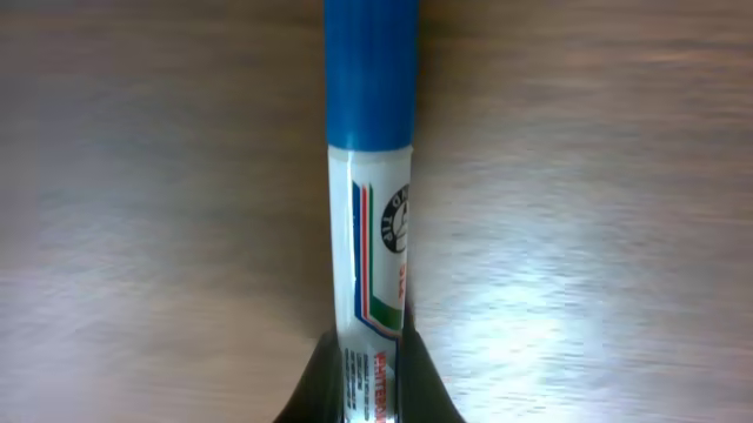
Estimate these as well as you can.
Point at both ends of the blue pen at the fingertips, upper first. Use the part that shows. (371, 0) and (367, 422)
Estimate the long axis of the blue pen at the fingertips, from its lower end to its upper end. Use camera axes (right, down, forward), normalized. x=0.02, y=-0.96, z=-0.29
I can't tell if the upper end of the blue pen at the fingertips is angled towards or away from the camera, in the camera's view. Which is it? Towards
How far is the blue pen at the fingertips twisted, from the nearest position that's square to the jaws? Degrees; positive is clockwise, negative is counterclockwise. 0
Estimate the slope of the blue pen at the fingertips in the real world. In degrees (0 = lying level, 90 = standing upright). 7 degrees
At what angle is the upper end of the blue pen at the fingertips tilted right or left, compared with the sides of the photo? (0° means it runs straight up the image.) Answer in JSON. {"direction": "right", "degrees": 1}
